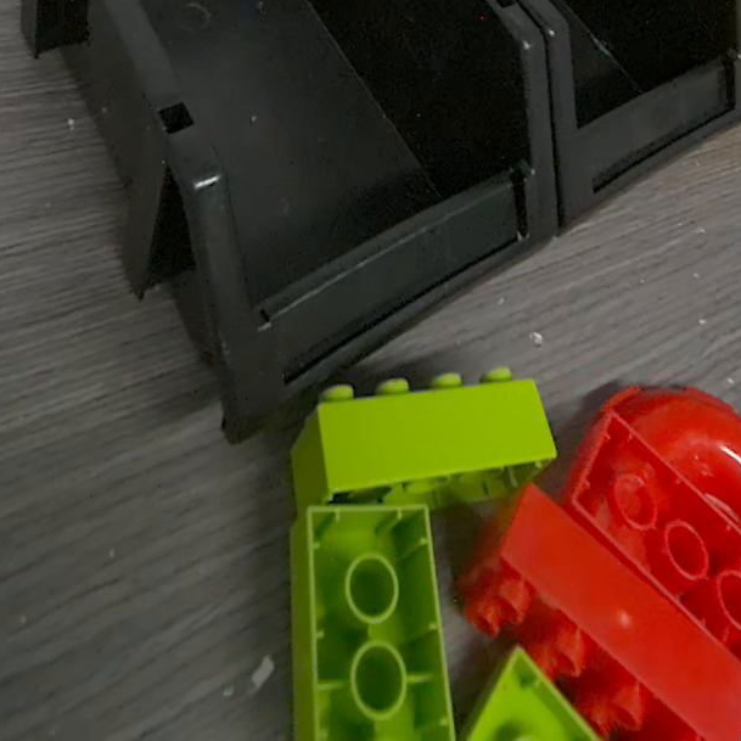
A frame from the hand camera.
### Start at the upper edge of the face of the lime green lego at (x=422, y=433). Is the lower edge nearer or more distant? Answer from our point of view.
Nearer.

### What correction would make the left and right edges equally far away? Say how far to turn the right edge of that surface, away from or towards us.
Turn it towards us by 21°.

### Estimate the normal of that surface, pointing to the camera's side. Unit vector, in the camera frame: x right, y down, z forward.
(0.29, -0.35, -0.89)

